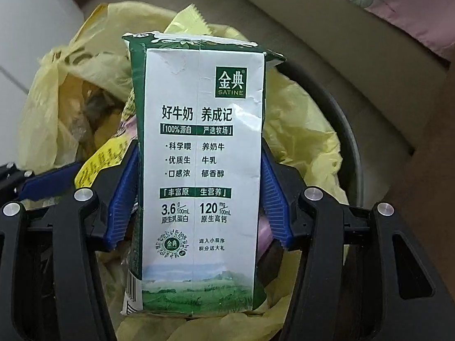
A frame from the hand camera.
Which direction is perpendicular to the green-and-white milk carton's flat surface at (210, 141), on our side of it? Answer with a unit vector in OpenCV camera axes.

x=0.23, y=0.10, z=-0.97

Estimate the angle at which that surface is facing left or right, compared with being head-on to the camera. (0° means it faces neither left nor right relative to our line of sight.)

10 degrees right

